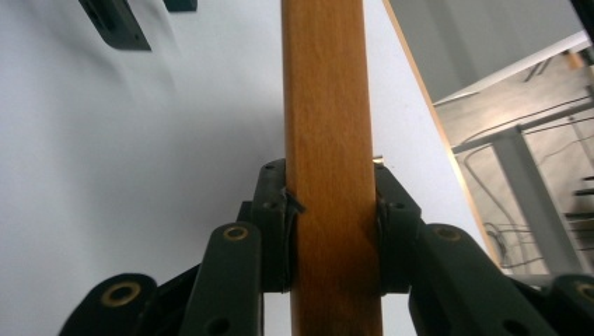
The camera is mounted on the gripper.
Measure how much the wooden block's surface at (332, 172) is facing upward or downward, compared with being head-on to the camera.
3° up
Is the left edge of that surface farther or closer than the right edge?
closer
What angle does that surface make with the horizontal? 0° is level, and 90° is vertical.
34°
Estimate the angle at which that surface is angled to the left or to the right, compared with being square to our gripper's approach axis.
5° right
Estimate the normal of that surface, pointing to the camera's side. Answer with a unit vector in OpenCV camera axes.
x=0.09, y=-0.07, z=-0.99
